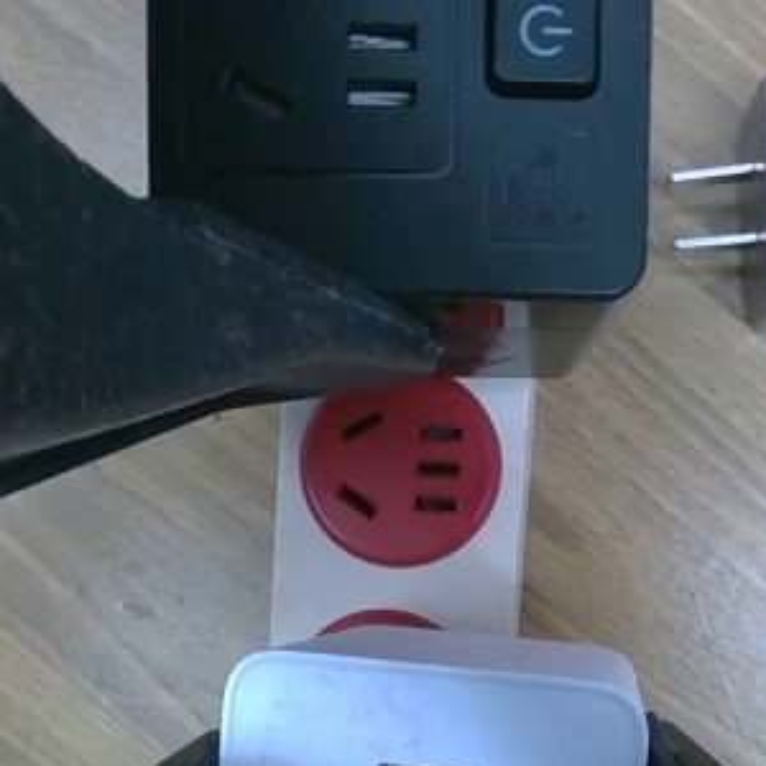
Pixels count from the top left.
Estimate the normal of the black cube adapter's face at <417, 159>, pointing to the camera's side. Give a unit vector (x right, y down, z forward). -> [-0.15, -0.08, -0.98]
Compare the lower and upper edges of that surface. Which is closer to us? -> Lower
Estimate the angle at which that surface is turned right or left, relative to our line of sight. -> Left by 7°
